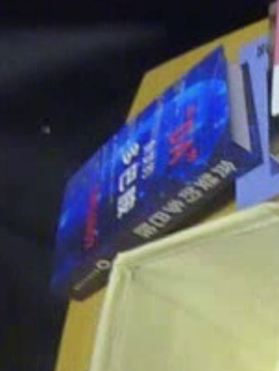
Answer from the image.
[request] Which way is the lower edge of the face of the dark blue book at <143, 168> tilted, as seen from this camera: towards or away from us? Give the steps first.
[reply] Normal (right, down, forward): [-0.80, -0.42, -0.44]
Result: towards us
